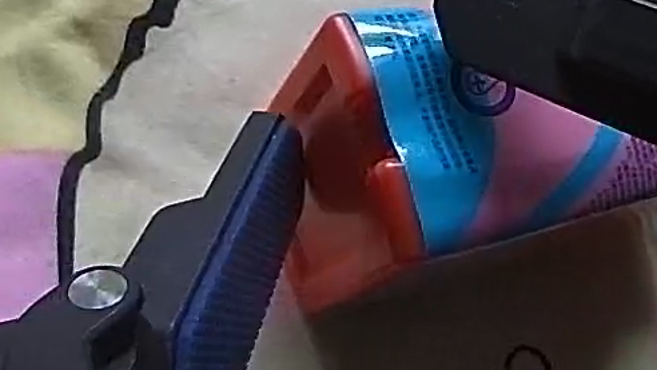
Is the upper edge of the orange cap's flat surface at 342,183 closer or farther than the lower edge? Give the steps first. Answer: Normal (right, down, forward): [-0.87, 0.18, -0.47]
Result: closer
